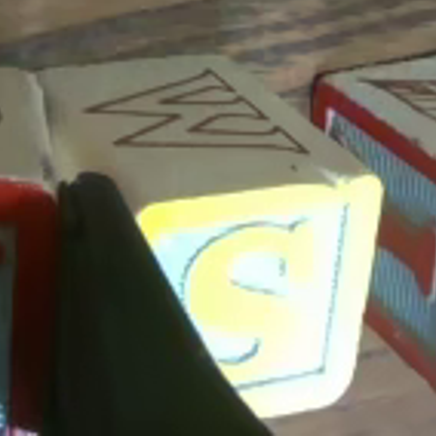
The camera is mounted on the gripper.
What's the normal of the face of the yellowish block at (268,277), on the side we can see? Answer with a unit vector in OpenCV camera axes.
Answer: [0.46, 0.49, -0.74]
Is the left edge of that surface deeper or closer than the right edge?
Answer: Closer.
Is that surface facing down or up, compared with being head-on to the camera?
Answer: Down.
